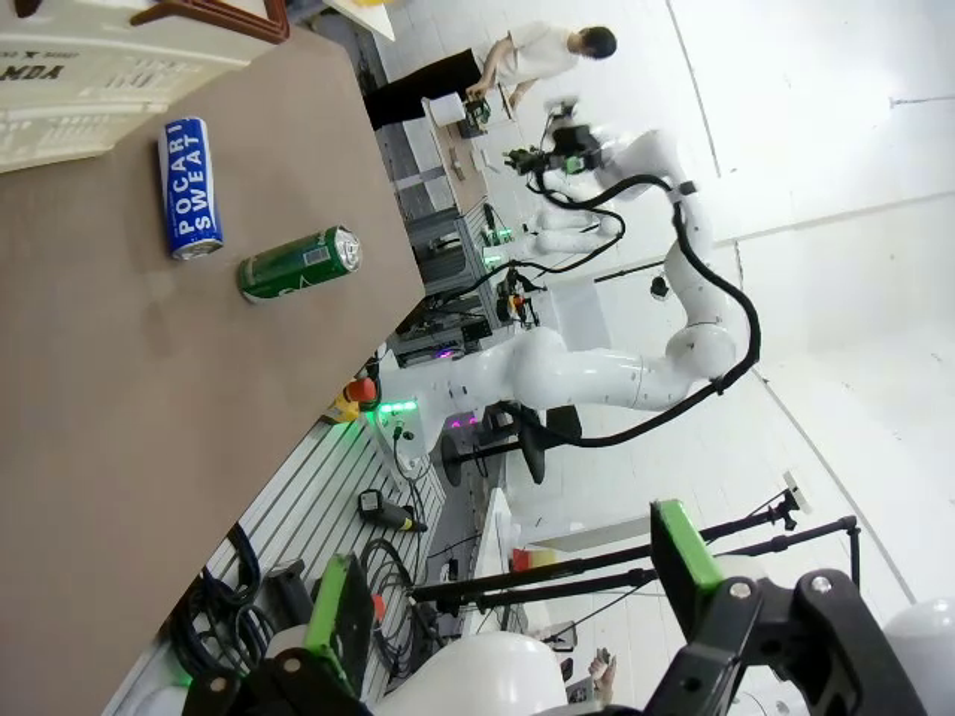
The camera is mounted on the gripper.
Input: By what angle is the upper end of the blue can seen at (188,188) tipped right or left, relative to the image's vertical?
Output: 5° left
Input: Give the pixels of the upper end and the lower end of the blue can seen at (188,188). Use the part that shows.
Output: (183,118) and (195,257)
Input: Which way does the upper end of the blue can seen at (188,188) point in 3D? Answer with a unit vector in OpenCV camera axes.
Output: x=-0.21, y=-0.98, z=-0.02
